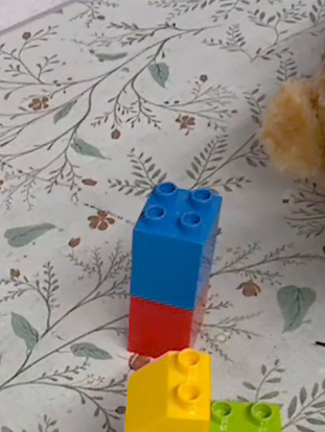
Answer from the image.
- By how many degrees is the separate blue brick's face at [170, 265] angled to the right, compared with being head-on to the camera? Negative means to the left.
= -17
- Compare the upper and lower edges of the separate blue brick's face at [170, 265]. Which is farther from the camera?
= lower
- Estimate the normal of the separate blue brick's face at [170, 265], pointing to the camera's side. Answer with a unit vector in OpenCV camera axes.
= (-0.24, 0.56, -0.79)
